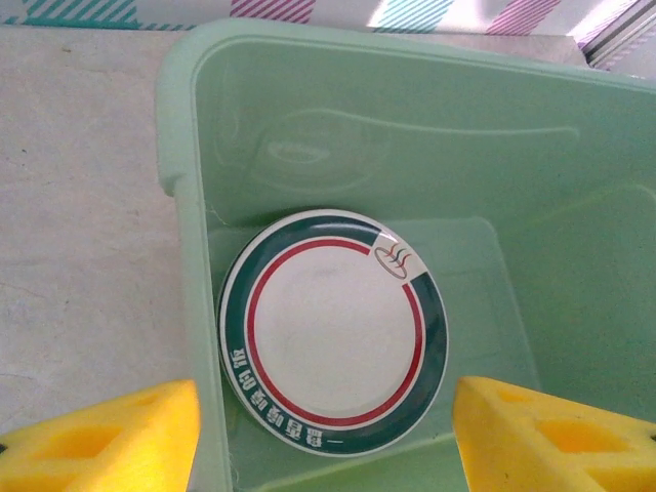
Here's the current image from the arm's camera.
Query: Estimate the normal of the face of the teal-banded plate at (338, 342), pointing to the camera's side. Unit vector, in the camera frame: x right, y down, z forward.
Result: (0.34, -0.32, -0.88)
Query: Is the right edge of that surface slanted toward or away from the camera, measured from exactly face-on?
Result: Away from the camera.
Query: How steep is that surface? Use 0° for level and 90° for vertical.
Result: 0°.
